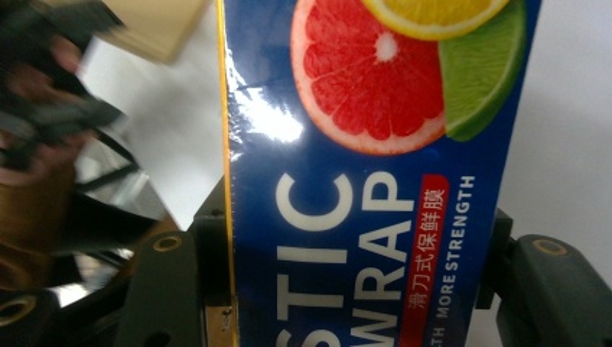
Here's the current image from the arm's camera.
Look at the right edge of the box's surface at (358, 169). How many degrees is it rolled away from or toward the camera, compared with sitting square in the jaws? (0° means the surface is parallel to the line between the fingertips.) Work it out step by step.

Normal (right, down, forward): x=-0.05, y=0.31, z=-0.95
Line between the fingertips: x=1.00, y=0.01, z=0.01
Result: 3 deg toward the camera.

